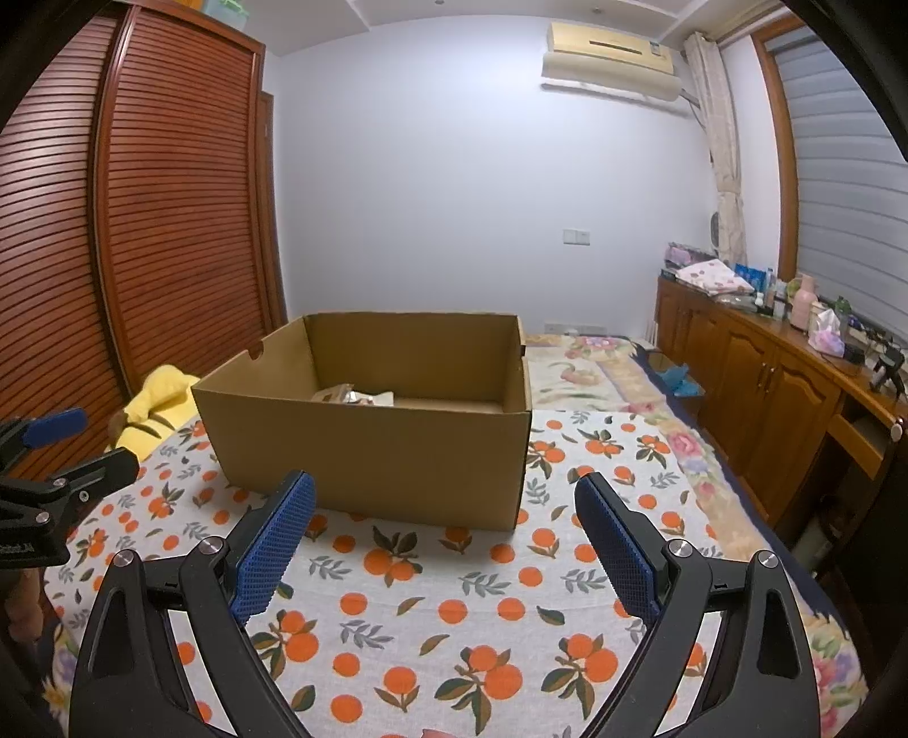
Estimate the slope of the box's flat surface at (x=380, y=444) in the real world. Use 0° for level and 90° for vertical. 88°
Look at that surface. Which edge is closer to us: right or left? right
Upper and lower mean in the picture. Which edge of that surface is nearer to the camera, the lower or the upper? upper
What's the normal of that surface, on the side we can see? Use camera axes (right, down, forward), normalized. (-0.13, 0.45, -0.89)
